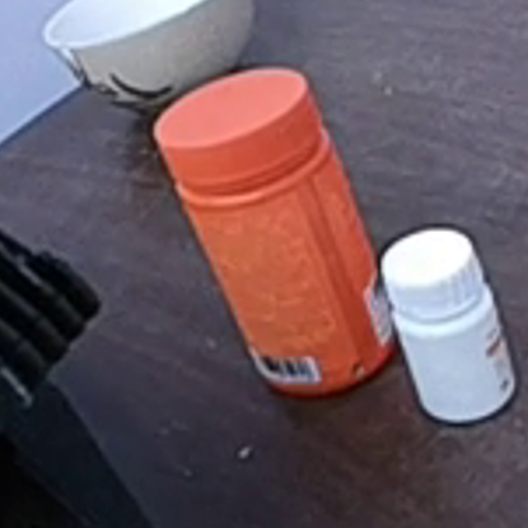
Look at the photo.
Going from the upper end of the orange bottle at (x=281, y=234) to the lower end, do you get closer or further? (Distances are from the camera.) further
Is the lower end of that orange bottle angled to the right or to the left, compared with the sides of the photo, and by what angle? right by 21 degrees
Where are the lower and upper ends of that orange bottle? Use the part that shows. (x=339, y=391) and (x=219, y=79)
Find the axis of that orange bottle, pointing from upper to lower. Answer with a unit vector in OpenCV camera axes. [0.31, 0.81, 0.50]
